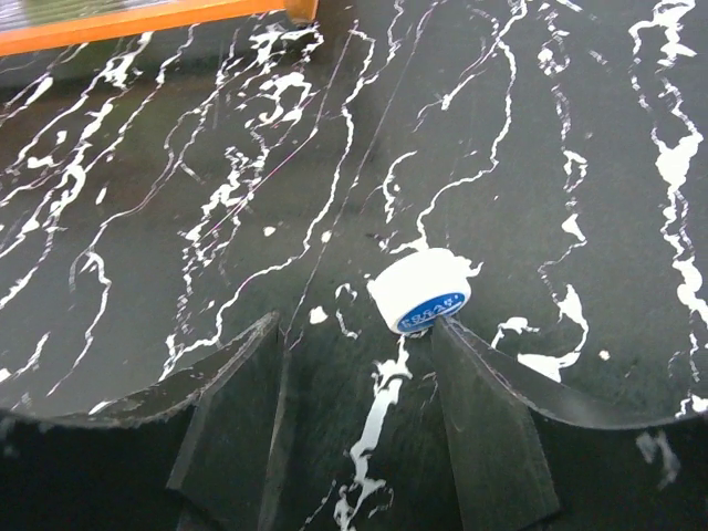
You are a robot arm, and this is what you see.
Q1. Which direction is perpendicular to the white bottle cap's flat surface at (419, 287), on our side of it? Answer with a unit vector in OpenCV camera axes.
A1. x=-0.14, y=-0.53, z=-0.83

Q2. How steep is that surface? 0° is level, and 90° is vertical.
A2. 3°

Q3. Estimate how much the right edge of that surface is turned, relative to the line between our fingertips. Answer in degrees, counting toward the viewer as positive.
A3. 7

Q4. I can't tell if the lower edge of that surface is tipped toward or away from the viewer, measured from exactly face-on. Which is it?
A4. toward

